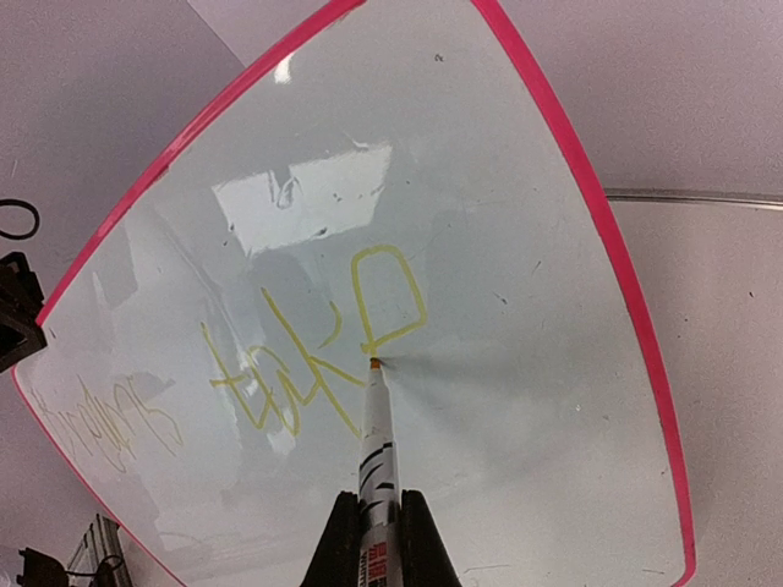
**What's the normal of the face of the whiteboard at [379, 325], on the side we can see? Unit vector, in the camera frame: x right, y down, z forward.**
x=-0.27, y=0.37, z=-0.89

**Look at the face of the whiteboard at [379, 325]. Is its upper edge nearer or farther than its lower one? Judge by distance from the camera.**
Nearer.

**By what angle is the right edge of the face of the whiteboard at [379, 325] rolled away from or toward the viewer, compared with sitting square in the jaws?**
Toward by 17 degrees.

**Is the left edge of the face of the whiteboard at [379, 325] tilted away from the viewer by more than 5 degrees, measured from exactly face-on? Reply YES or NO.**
YES

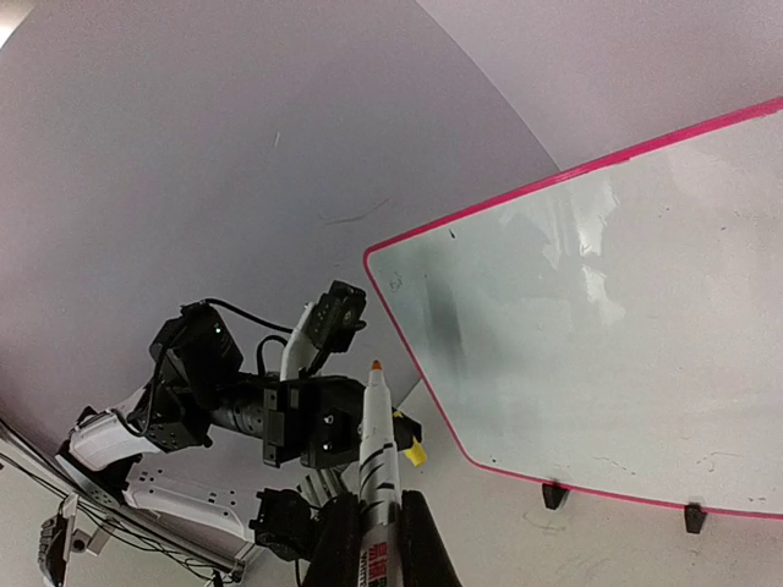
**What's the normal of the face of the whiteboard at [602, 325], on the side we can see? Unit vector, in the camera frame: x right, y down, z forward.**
x=-0.69, y=0.48, z=-0.53

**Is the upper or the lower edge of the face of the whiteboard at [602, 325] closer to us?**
Upper.

